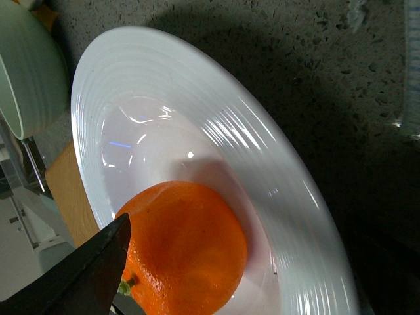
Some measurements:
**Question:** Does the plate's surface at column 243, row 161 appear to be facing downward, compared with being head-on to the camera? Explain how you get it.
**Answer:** Normal (right, down, forward): (-0.73, 0.35, -0.58)
Result: yep

